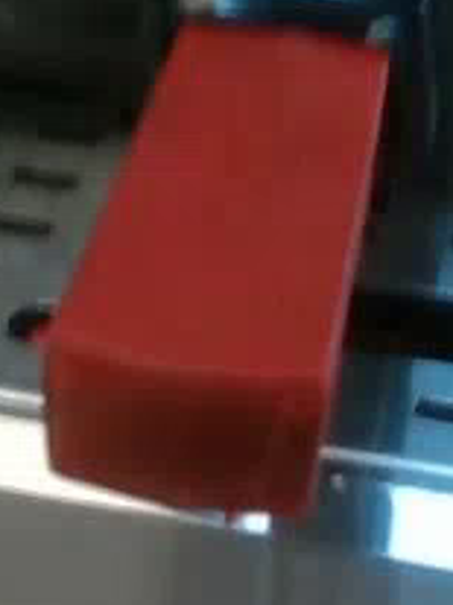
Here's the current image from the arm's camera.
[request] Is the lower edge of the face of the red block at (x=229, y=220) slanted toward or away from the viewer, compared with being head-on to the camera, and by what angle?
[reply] 53° toward
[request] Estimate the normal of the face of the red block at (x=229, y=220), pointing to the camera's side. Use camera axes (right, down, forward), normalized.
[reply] (0.06, -0.77, -0.64)
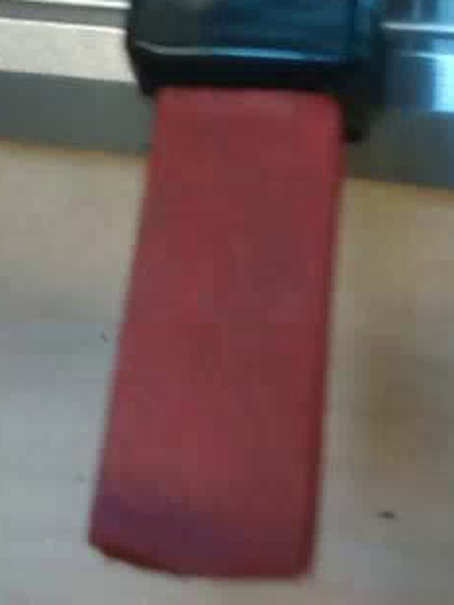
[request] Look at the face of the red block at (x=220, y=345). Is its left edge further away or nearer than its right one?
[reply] further away
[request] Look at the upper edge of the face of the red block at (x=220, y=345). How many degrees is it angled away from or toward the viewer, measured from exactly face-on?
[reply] 9° away
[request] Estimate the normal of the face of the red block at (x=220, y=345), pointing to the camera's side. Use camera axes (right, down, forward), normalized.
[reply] (-0.15, -0.18, -0.97)
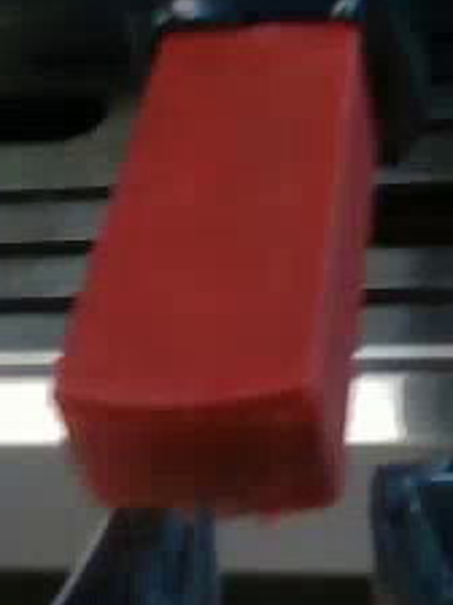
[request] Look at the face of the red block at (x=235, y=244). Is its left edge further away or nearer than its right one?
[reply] further away
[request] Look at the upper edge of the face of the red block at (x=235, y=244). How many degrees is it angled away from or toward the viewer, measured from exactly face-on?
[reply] 47° away
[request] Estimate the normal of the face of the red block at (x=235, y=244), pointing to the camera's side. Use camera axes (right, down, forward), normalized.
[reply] (-0.18, -0.70, -0.69)
